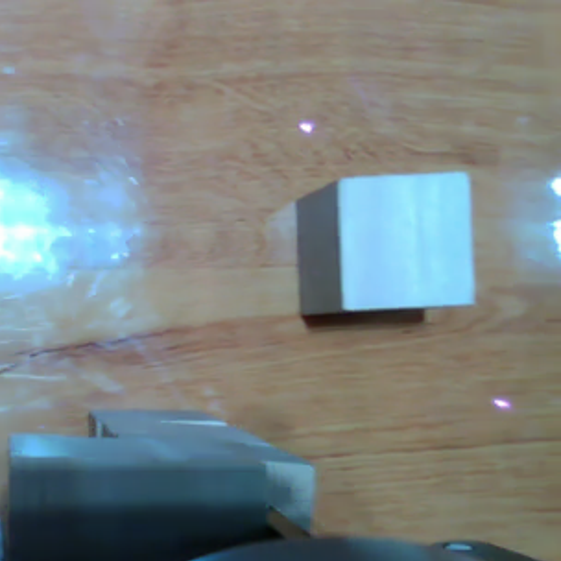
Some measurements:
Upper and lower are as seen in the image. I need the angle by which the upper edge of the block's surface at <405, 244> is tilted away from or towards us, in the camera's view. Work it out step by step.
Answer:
Normal (right, down, forward): (0.29, -0.07, -0.95)
Result: 6 deg away
